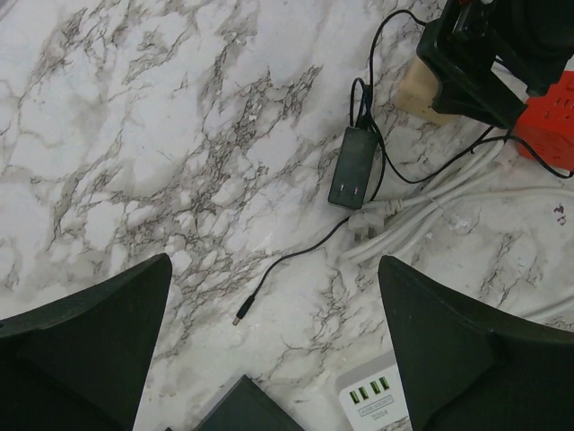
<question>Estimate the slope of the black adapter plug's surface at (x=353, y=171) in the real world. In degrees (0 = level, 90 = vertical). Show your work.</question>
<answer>Normal (right, down, forward): x=-0.04, y=-0.04, z=-1.00
Up: x=-0.08, y=-0.04, z=-1.00
Result: 2 degrees</answer>
